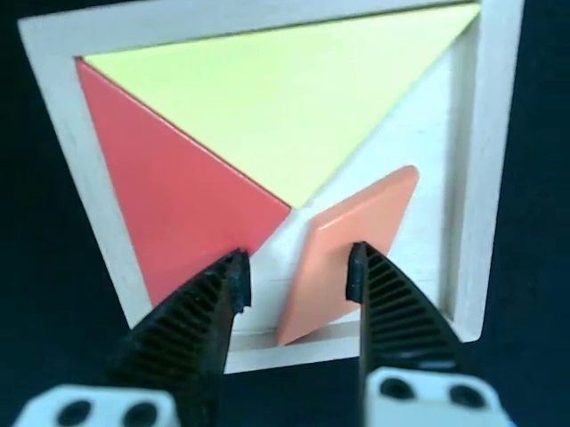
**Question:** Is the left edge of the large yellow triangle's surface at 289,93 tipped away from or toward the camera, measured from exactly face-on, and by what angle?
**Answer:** toward by 2°

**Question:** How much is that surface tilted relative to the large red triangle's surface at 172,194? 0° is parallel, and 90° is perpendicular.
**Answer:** 2°

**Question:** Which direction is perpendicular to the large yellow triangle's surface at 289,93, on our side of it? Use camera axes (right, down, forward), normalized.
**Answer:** x=0.03, y=0.41, z=-0.91

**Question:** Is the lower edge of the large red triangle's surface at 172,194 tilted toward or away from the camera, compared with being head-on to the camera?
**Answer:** away

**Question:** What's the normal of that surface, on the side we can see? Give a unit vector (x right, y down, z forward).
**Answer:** x=0.02, y=0.44, z=-0.90

